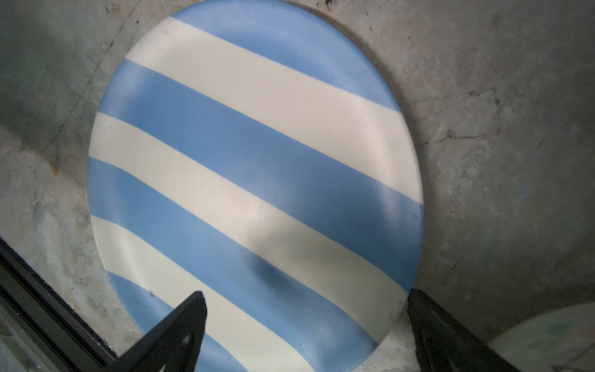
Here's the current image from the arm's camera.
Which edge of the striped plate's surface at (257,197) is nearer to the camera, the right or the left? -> the right edge
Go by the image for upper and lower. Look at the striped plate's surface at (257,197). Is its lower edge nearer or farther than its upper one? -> farther
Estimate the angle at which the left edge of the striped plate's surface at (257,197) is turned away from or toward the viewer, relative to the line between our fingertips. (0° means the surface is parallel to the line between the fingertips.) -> away from the viewer by 15°
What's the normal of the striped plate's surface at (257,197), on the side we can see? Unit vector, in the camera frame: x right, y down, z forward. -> x=-0.29, y=0.10, z=-0.95
